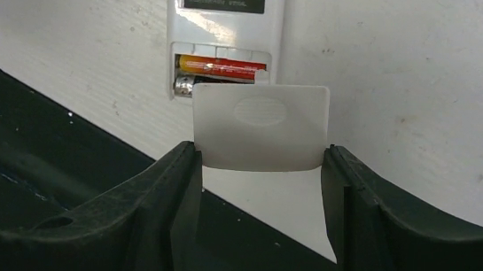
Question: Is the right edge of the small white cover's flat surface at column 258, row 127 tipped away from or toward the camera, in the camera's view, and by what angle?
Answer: toward by 1°

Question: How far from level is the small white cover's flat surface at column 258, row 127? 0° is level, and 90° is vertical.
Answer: 5°

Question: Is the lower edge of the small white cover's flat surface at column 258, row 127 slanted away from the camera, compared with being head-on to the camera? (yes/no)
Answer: yes

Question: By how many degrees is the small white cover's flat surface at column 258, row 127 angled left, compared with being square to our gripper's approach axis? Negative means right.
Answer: 0

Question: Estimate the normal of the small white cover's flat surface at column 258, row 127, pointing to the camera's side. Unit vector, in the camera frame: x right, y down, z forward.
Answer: (-0.06, 0.39, -0.92)

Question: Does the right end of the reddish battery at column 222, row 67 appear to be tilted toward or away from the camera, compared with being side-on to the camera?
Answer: toward

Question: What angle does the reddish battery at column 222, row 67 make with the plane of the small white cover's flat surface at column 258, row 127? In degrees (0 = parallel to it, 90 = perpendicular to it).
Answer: 6°

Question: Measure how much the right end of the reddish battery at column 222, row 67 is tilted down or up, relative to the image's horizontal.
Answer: down by 6°

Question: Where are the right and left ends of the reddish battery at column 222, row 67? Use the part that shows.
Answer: column 264, row 72 and column 178, row 62

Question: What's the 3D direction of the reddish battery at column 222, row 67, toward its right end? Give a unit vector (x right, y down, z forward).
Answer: (0.98, 0.12, -0.12)

